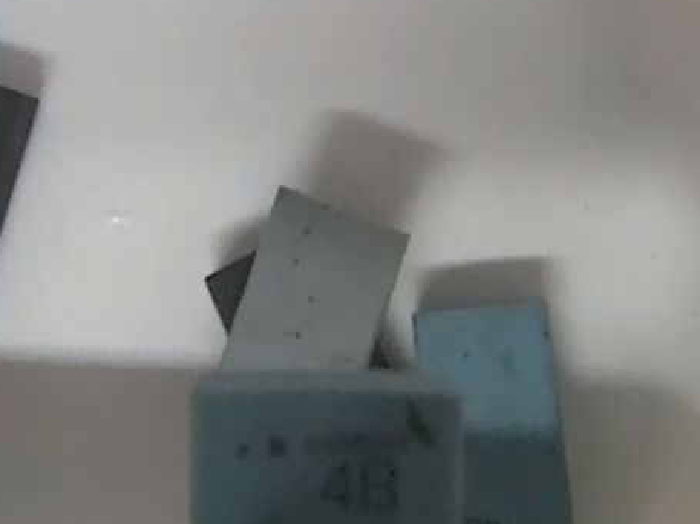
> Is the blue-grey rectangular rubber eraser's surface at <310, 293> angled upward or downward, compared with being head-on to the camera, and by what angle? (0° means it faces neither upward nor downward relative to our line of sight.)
down by 1 deg
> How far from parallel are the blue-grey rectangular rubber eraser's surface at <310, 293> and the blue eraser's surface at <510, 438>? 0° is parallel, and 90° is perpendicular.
1 deg
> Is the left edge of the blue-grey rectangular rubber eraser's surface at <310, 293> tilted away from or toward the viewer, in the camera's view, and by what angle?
away by 8 deg
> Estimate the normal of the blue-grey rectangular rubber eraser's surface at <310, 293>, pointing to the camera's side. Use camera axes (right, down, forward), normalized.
[-0.10, 0.00, -1.00]
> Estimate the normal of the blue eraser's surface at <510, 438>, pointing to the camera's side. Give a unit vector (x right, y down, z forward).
[-0.09, 0.01, -1.00]
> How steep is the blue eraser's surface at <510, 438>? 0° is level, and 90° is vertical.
1 deg
